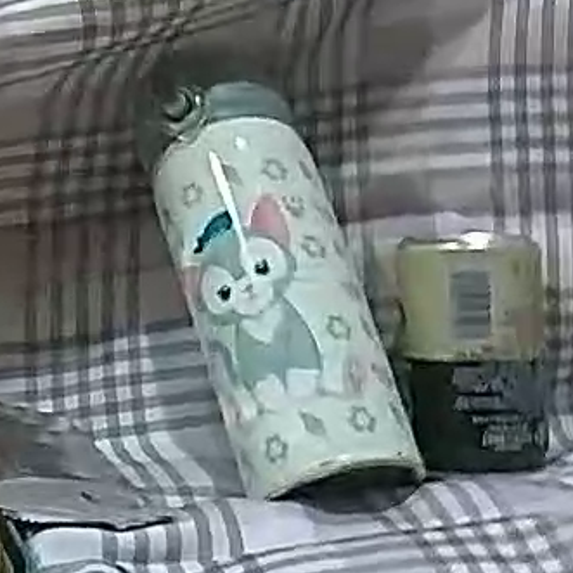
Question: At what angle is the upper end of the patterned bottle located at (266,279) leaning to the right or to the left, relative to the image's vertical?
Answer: 18° left

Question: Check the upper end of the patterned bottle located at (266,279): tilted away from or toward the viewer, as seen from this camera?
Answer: away

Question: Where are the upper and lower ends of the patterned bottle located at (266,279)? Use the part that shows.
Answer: (189,63) and (335,500)

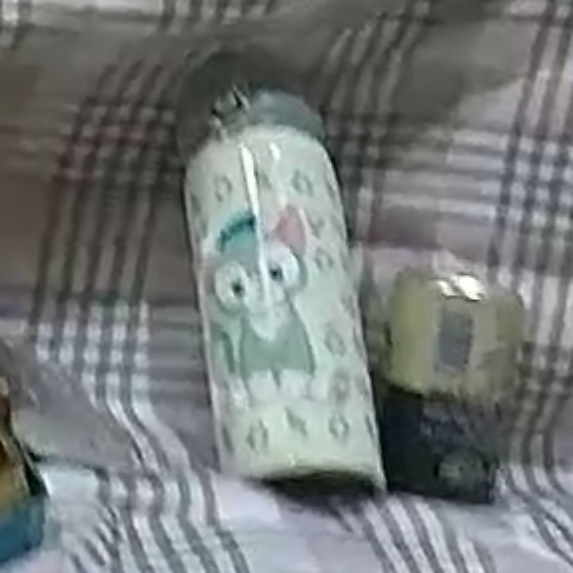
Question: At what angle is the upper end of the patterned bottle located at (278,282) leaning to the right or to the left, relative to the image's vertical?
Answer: 7° left

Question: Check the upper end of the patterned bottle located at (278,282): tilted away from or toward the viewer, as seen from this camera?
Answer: away

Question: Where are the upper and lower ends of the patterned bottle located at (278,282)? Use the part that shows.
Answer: (245,64) and (303,503)

